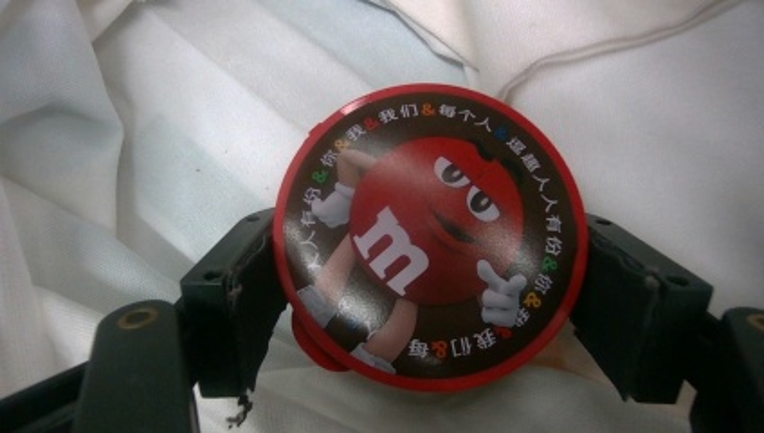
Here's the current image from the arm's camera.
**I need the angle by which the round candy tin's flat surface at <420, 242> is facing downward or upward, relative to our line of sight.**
Upward by 8°.

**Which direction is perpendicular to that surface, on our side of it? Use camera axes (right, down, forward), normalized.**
x=-0.02, y=-0.20, z=-0.98

